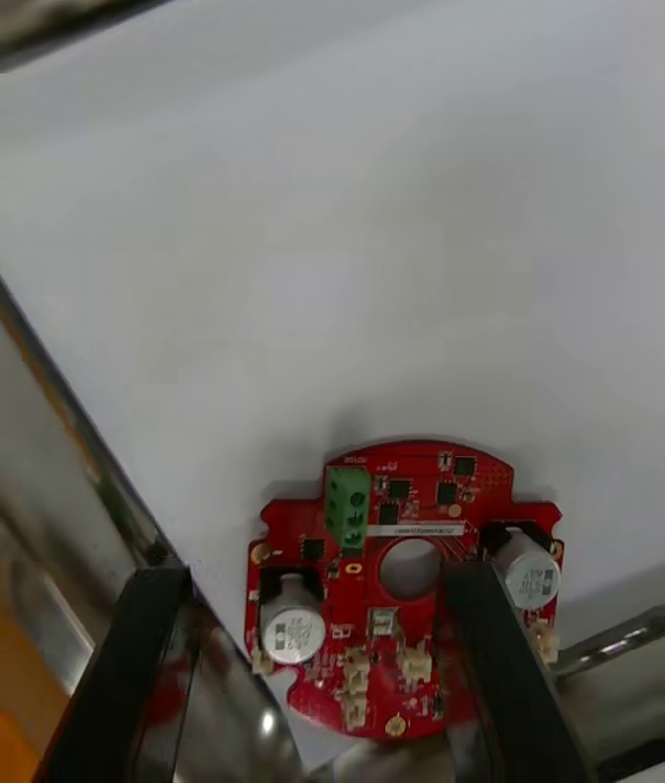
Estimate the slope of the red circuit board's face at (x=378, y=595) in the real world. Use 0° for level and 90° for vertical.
7 deg
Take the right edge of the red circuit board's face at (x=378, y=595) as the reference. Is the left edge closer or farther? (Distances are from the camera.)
closer
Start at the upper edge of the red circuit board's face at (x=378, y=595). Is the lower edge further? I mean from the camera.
yes
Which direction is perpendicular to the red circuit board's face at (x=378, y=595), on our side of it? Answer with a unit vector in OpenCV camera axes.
[0.15, 0.23, -0.96]
